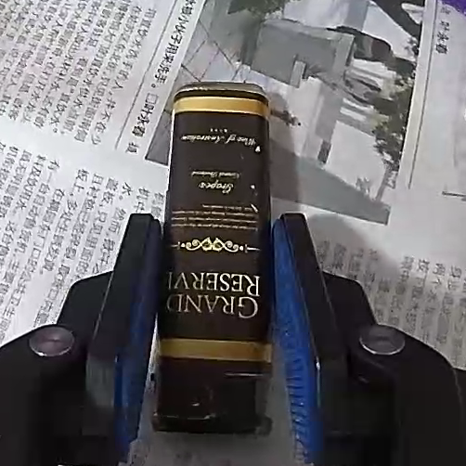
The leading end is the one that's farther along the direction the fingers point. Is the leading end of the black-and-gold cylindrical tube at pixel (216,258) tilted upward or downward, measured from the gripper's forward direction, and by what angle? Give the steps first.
Ends: upper (224,83); lower (206,432)
Axis, lower to upper (right, down, forward): x=0.04, y=-0.97, z=0.26
Fingers: x=-0.03, y=-0.49, z=0.87
Result: 46° up

